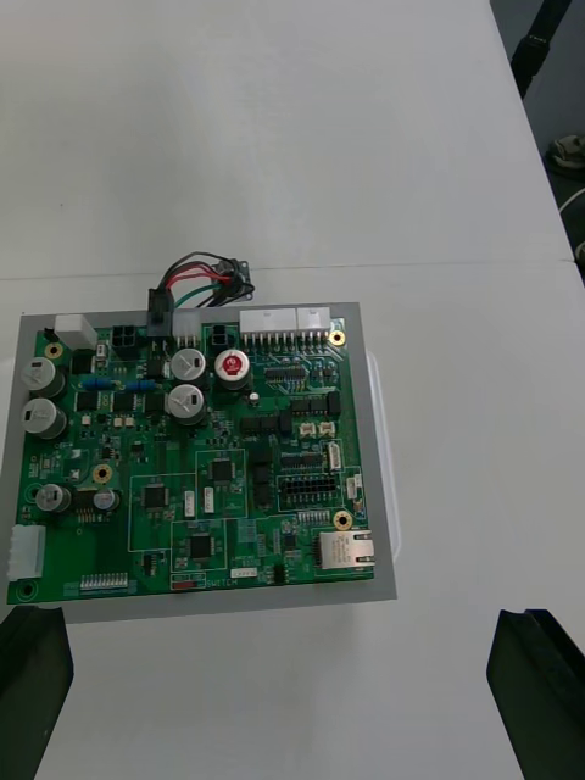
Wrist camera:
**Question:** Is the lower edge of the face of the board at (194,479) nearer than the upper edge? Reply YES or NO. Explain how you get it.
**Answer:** Normal (right, down, forward): x=0.05, y=-0.32, z=-0.95
Result: YES

